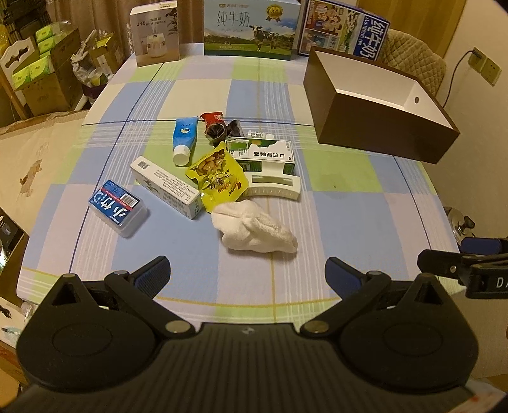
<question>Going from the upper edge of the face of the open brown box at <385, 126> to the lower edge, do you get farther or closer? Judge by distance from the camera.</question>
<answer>farther</answer>
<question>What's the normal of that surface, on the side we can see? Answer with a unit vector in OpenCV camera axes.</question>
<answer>x=-0.04, y=0.86, z=-0.51</answer>
